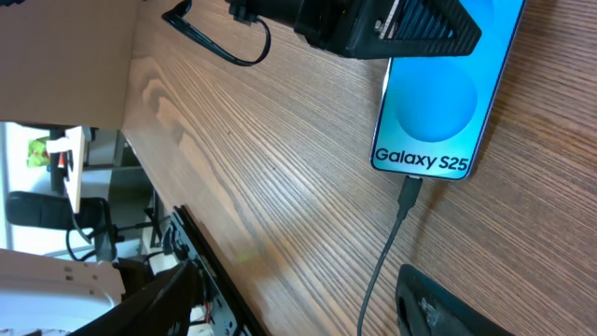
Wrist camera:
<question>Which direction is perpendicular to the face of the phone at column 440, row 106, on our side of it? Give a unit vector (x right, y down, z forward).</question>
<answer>(-0.13, 0.30, -0.94)</answer>
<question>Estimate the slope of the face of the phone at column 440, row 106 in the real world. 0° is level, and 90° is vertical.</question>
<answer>39 deg</answer>
